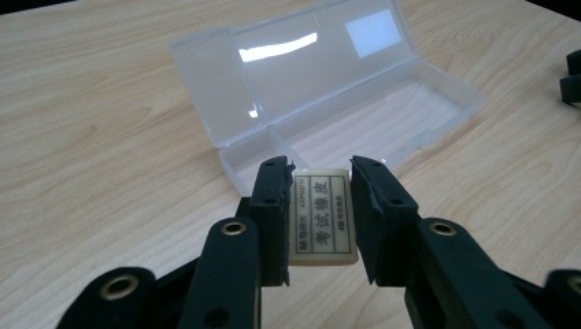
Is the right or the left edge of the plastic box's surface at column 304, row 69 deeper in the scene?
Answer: right
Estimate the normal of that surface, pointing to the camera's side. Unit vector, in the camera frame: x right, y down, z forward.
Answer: [0.48, 0.01, -0.88]
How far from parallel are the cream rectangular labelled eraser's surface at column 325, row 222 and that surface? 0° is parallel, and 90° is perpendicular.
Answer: 44°
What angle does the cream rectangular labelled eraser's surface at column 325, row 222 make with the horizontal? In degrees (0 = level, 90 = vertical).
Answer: 2°
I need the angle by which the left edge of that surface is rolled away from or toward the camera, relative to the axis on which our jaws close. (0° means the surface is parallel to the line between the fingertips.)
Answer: toward by 2°
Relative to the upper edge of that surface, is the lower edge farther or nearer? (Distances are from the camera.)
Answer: nearer
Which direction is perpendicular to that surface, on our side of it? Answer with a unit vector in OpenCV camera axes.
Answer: [0.03, -0.59, -0.80]
